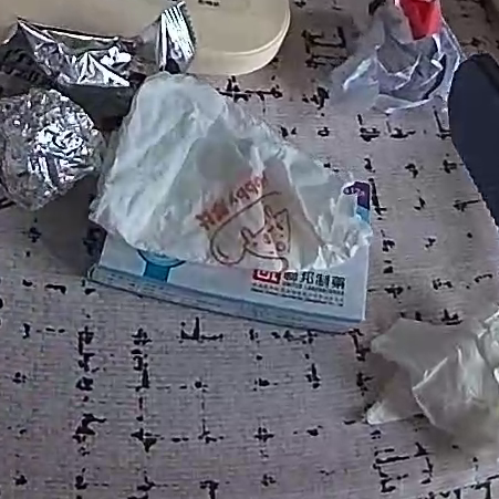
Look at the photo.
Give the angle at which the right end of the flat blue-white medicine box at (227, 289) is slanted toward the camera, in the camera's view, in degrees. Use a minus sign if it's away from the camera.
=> -13
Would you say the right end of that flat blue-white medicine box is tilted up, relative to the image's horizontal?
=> No.
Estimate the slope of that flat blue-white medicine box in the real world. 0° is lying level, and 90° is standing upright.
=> 1°.
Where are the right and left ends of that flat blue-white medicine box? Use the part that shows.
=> (366, 307) and (91, 261)
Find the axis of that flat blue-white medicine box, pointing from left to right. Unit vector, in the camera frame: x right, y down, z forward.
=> x=0.96, y=0.19, z=0.23
